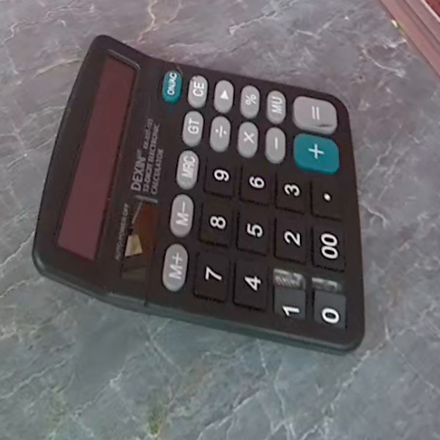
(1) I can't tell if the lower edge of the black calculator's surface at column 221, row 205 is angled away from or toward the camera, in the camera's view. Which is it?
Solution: toward the camera
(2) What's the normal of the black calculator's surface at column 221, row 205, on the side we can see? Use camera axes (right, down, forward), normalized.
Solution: x=0.17, y=-0.40, z=-0.90
